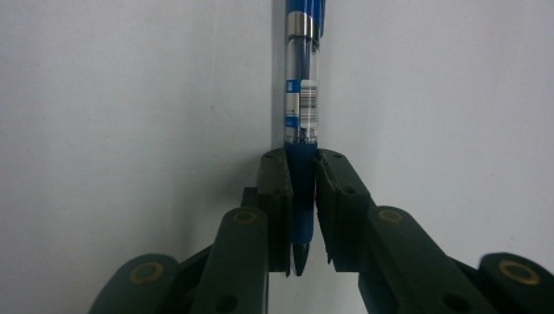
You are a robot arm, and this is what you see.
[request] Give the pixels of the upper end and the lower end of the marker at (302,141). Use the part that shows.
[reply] (301,0) and (303,275)
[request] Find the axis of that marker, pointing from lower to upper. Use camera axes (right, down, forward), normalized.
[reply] [-0.02, -0.99, -0.17]
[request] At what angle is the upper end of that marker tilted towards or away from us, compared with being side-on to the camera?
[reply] Towards us by 8°
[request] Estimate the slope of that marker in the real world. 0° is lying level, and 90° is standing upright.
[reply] 2°
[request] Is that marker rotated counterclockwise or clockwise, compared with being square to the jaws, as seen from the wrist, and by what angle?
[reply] Counterclockwise by 2°
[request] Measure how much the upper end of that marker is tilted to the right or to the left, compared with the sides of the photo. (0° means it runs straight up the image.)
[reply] 0°
